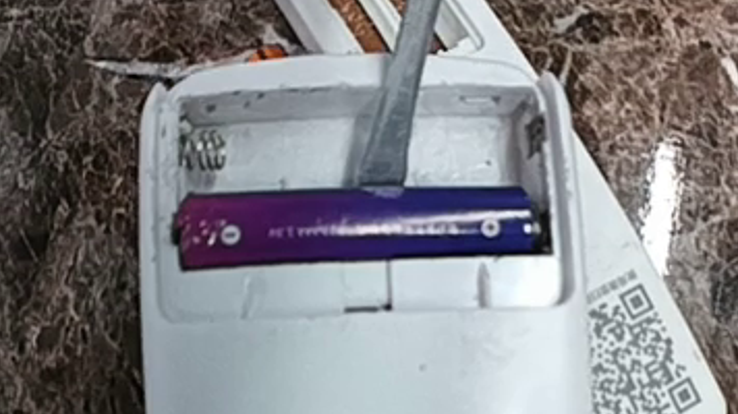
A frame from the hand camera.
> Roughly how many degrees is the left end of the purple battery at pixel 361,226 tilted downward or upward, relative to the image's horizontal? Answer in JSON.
{"direction": "down", "degrees": 2}
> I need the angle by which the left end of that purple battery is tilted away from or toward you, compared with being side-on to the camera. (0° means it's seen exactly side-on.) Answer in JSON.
{"direction": "toward", "degrees": 4}
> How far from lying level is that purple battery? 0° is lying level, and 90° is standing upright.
6 deg
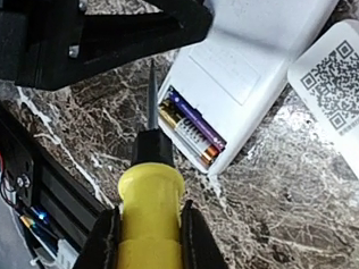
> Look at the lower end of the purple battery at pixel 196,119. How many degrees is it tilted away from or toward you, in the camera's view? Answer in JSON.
{"direction": "toward", "degrees": 16}
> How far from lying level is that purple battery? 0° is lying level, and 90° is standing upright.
2 deg
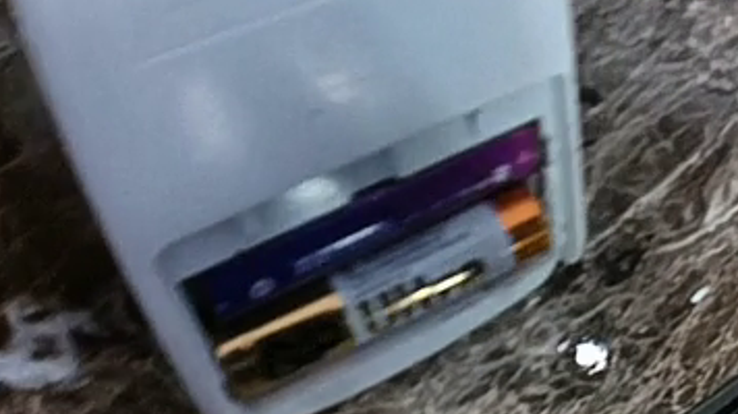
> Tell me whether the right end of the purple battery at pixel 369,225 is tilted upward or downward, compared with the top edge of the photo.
up
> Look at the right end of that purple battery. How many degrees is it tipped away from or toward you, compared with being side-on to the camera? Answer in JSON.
{"direction": "away", "degrees": 14}
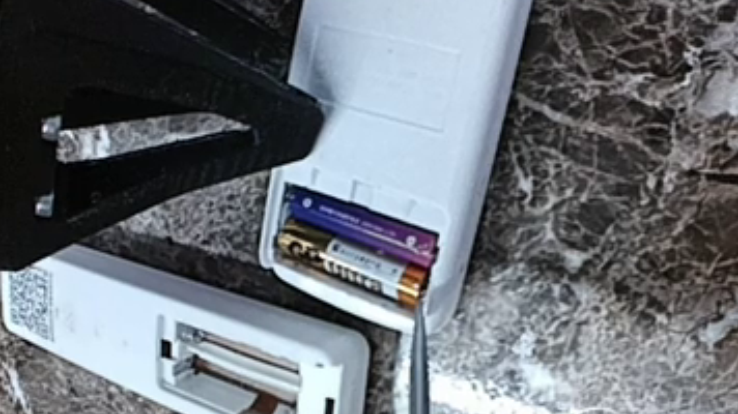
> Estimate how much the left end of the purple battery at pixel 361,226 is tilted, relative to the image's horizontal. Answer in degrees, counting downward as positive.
-21
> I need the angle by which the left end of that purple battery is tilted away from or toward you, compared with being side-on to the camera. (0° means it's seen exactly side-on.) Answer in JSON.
{"direction": "away", "degrees": 24}
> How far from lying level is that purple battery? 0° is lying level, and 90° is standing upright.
3 deg
